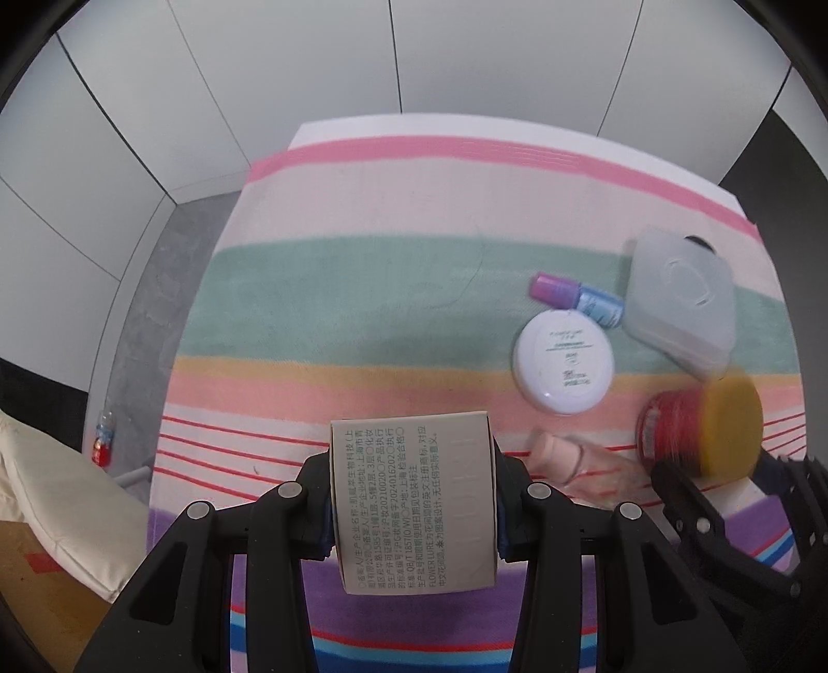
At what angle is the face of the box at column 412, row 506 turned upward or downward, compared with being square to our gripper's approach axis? up by 33°
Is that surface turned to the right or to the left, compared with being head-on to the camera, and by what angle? left by 3°
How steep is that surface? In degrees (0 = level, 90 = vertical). 0°
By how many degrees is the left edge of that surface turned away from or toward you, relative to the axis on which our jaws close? away by 4°
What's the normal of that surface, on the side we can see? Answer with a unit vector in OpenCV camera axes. (-0.05, -0.34, -0.94)
